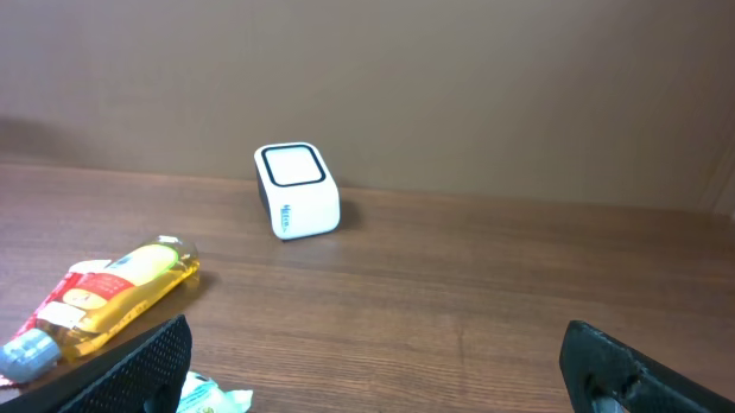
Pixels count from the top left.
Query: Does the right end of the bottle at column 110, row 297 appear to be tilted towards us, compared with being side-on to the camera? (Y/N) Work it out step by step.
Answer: Ends: right column 190, row 241; left column 1, row 373
Axis, left to right (right, down, forward): [0.39, -0.46, 0.80]
Result: N
